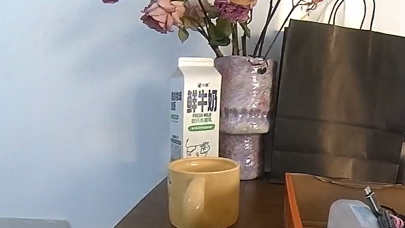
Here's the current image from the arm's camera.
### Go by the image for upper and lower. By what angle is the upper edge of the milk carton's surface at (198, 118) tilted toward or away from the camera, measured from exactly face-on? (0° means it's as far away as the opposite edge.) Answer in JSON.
{"direction": "toward", "degrees": 4}

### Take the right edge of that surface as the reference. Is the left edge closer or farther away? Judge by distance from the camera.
Closer.

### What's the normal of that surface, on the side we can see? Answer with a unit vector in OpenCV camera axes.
(0.42, 0.05, -0.91)

